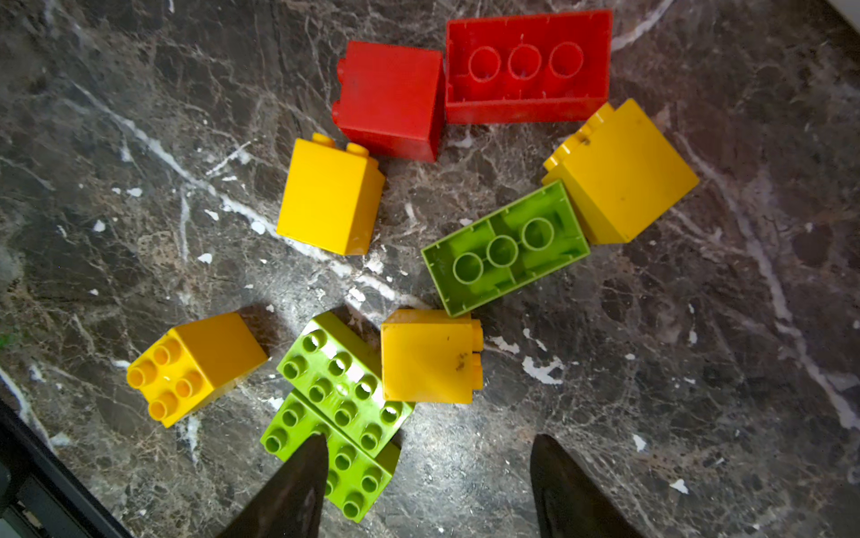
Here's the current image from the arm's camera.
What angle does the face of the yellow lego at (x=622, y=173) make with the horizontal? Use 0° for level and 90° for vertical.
1 deg.
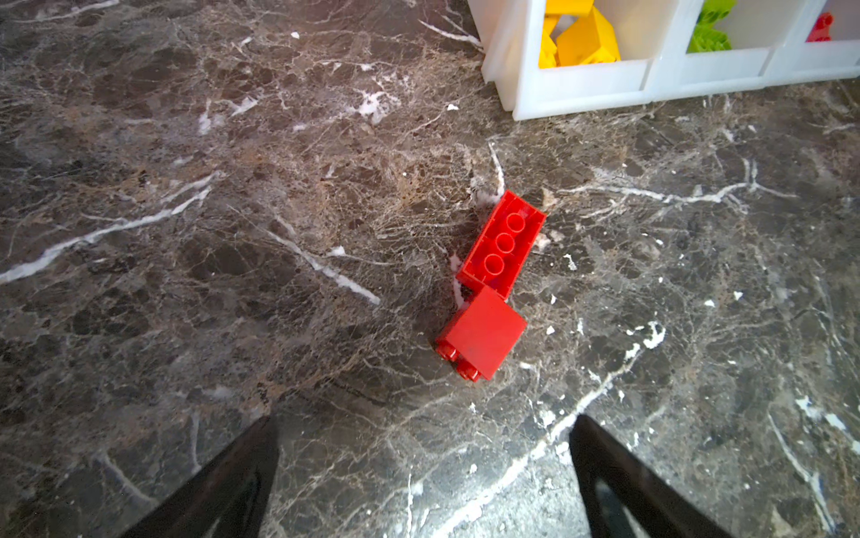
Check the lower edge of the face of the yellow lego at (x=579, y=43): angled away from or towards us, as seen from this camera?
Towards us.
